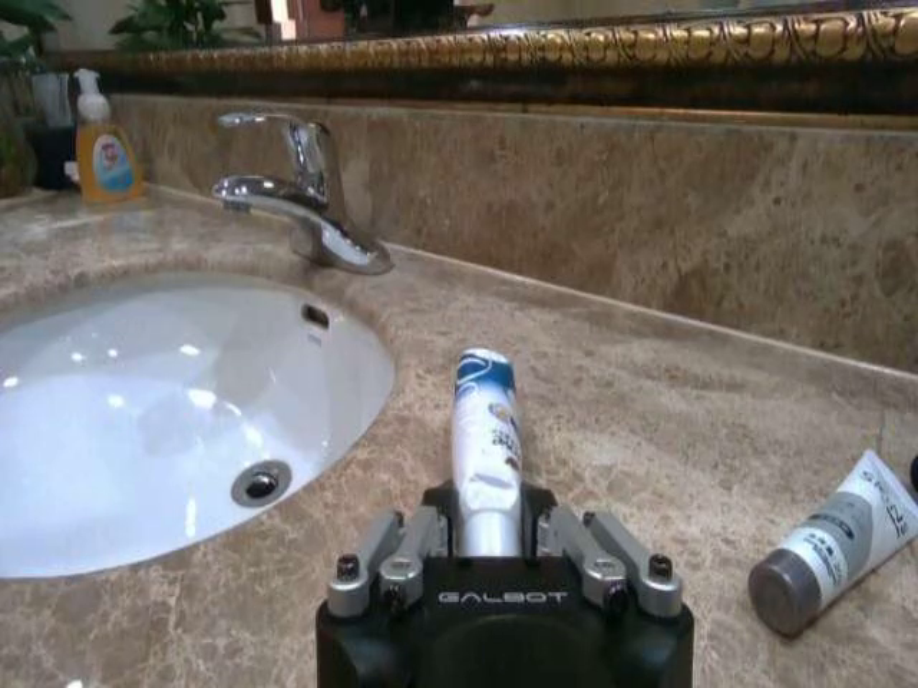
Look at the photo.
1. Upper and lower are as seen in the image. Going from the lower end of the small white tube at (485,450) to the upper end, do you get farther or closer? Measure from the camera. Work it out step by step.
Ends: upper (481,347); lower (490,558)
Axis, lower to upper (right, down, forward): x=0.02, y=-0.44, z=0.90
Result: farther
